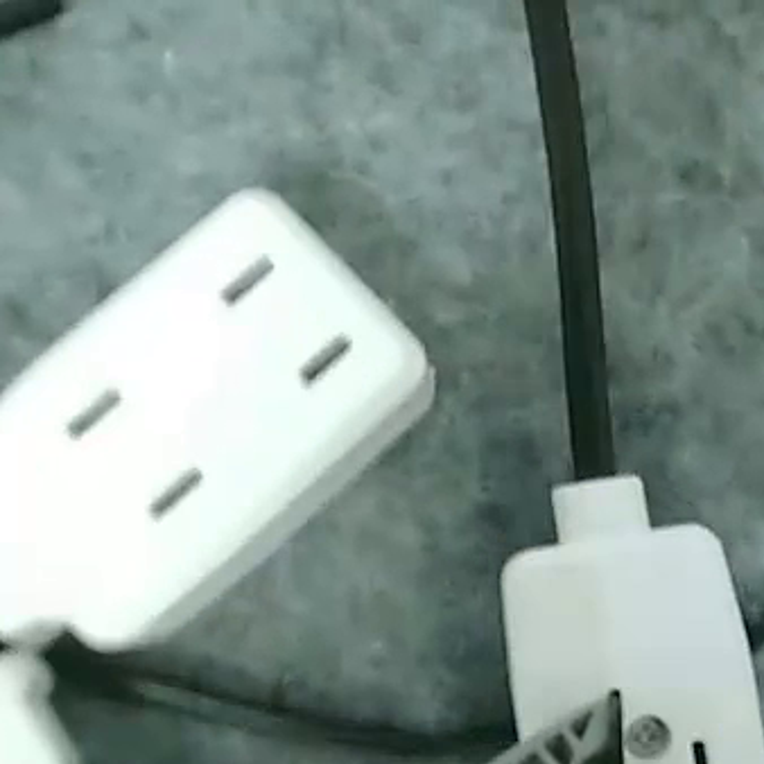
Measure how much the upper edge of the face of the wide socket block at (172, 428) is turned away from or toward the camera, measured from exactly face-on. 5 degrees away
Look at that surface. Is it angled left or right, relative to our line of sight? left
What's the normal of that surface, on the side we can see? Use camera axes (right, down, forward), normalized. x=-0.12, y=-0.13, z=-0.99
